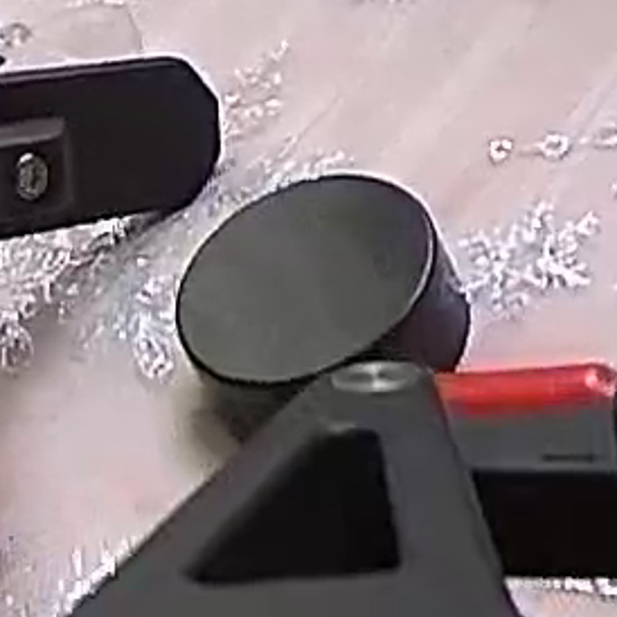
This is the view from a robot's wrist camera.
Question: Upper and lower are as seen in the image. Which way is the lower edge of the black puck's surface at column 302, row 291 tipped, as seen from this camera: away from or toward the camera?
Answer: toward the camera

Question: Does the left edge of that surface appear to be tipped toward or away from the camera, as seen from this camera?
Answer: away from the camera

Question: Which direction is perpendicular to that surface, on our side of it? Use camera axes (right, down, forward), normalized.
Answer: x=-0.33, y=-0.71, z=-0.62

